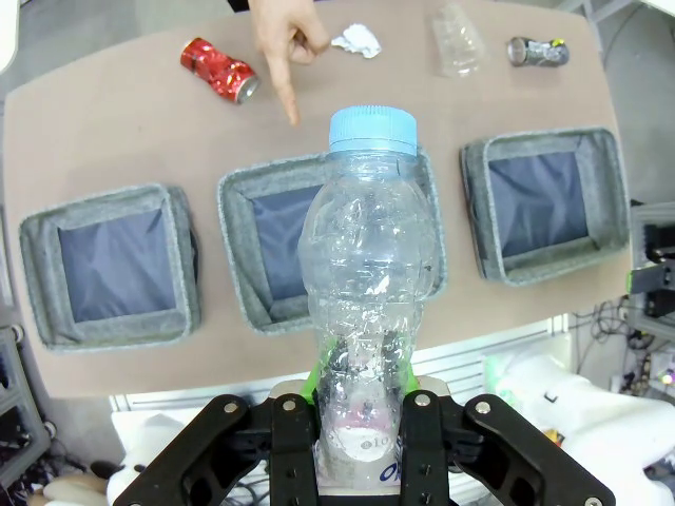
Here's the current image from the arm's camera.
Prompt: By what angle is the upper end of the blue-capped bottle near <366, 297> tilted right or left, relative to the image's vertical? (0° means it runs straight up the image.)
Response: 4 degrees right

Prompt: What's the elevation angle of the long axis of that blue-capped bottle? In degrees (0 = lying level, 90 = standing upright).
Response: 8 degrees

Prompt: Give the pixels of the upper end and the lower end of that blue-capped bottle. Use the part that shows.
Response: <376, 106> and <352, 487>

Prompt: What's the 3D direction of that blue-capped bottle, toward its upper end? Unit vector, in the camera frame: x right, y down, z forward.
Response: (0.06, -1.00, 0.07)

